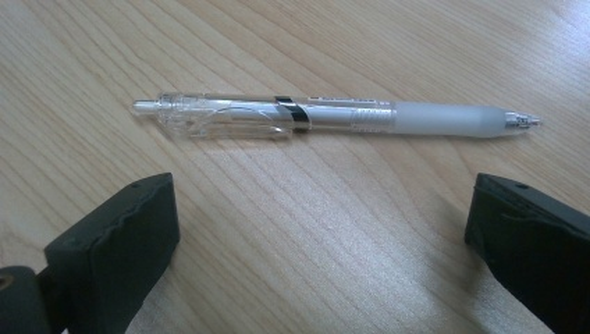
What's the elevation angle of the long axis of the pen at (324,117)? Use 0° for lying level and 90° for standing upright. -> 1°.
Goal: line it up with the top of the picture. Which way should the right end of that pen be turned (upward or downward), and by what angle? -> Turn it up by 1°.
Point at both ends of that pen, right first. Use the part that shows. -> (540,121) and (133,114)
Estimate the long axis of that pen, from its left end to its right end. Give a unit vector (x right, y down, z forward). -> [1.00, 0.02, -0.04]
